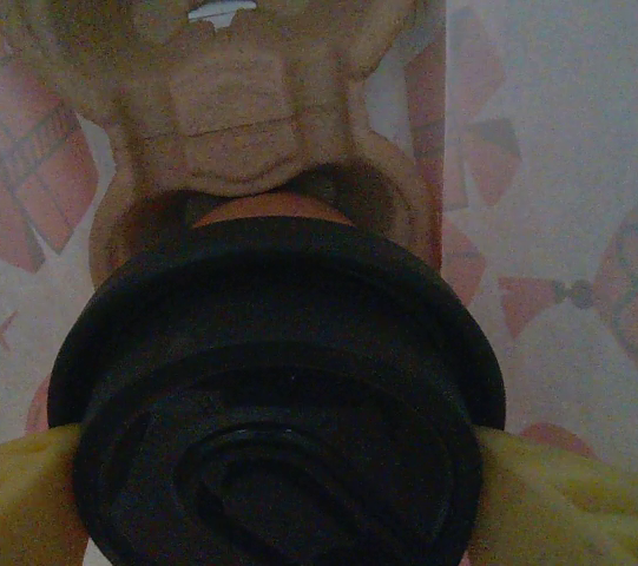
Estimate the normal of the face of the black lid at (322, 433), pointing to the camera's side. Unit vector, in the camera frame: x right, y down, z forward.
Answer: (0.10, 0.32, -0.94)
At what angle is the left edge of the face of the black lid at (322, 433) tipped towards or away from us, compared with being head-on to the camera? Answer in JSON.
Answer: {"direction": "towards", "degrees": 7}
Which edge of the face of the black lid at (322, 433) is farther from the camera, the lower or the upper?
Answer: The lower edge.
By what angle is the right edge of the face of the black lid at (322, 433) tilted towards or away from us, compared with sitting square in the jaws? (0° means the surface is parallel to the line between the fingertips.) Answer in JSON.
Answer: {"direction": "away", "degrees": 1}
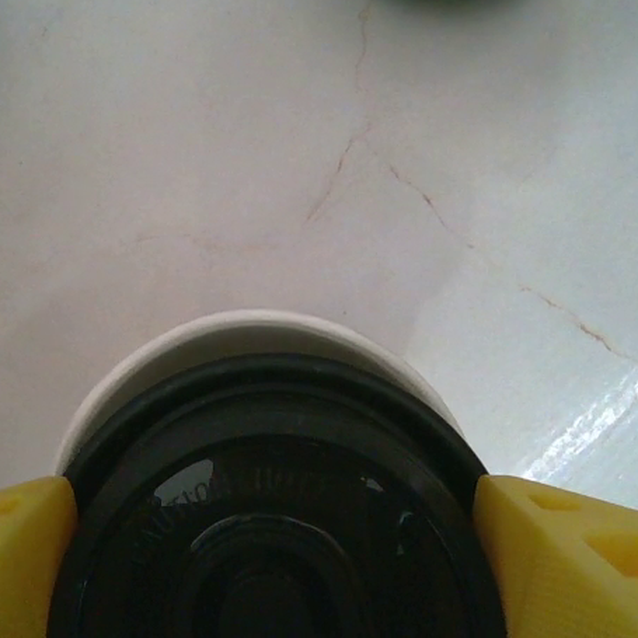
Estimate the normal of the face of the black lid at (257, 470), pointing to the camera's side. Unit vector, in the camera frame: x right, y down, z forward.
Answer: (0.08, -0.05, -1.00)
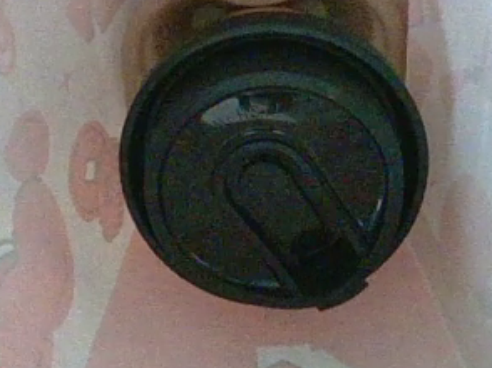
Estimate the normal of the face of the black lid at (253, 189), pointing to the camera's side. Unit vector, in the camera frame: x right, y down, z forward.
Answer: (-0.11, 0.45, -0.89)
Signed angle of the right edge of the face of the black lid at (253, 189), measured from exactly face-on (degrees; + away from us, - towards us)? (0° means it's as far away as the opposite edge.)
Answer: -7
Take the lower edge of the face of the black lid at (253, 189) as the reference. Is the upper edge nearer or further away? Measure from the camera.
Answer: Nearer.
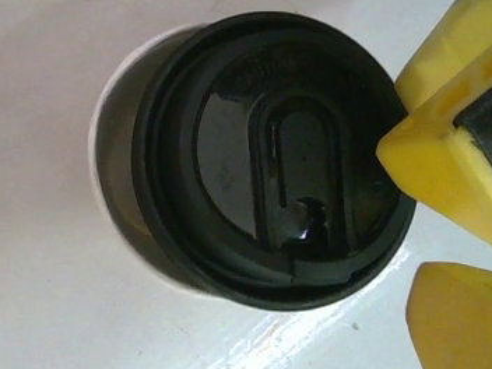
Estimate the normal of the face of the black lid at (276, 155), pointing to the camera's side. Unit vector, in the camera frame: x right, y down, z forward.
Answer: (0.35, 0.02, -0.94)
